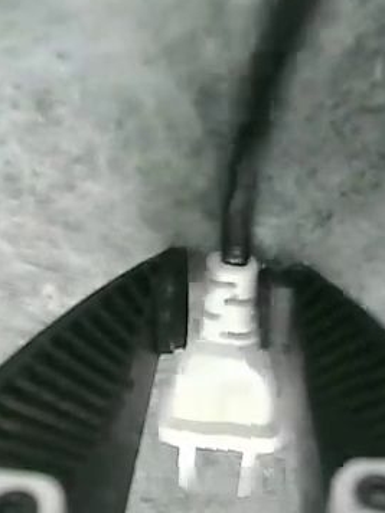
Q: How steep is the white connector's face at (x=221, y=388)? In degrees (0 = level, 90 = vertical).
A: 38°
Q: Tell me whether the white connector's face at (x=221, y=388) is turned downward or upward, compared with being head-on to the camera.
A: Downward
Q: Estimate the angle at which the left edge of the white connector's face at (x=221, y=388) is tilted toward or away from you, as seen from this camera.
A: Away from me by 4°
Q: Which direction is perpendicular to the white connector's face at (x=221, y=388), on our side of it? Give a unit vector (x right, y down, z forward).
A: x=-0.12, y=0.13, z=-0.99
